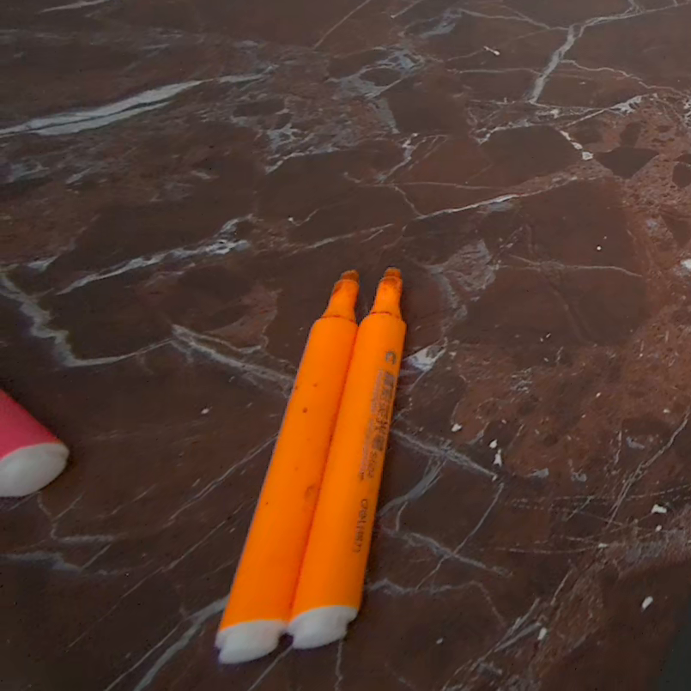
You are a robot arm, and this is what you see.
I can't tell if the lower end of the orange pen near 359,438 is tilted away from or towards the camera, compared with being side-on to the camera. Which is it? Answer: towards the camera
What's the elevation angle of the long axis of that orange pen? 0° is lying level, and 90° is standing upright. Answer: 0°
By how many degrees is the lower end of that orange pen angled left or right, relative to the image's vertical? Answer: left by 12°
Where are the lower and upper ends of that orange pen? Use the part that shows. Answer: 315,646 and 394,269
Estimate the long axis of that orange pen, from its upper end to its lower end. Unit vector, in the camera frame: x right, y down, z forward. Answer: (-0.12, 0.83, -0.55)
